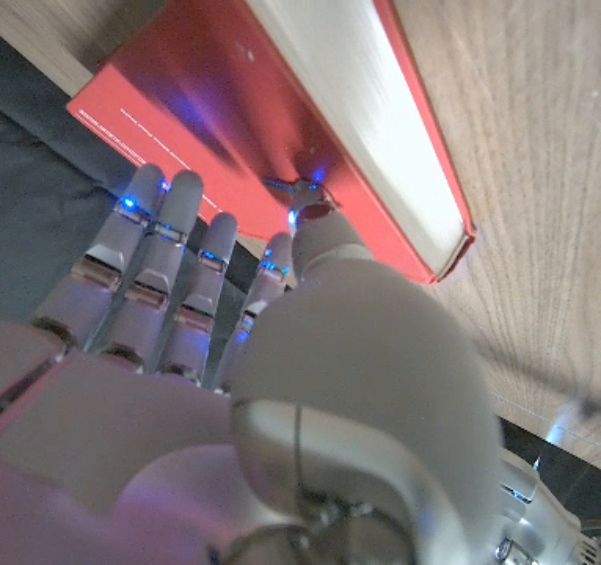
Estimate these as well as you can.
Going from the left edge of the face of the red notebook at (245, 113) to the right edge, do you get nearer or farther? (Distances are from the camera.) Nearer.
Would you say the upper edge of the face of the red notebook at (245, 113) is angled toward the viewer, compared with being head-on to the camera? Yes.
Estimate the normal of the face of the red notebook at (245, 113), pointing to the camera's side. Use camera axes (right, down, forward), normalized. (-0.48, 0.86, -0.19)
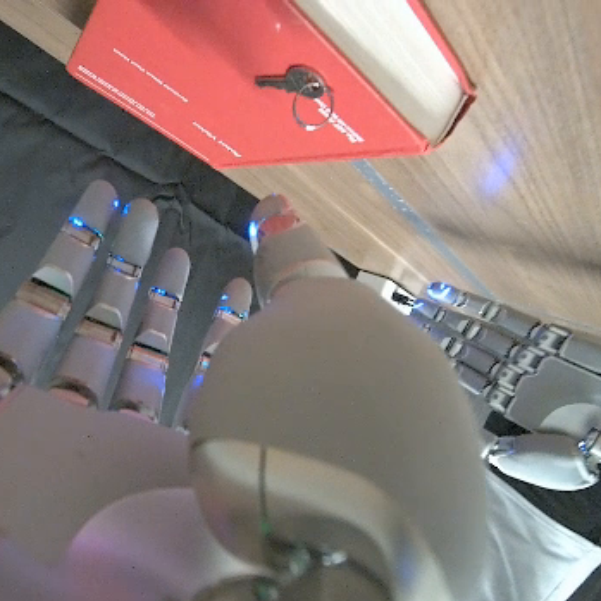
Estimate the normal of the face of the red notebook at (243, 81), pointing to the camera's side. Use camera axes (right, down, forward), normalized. (-0.40, 0.91, -0.05)
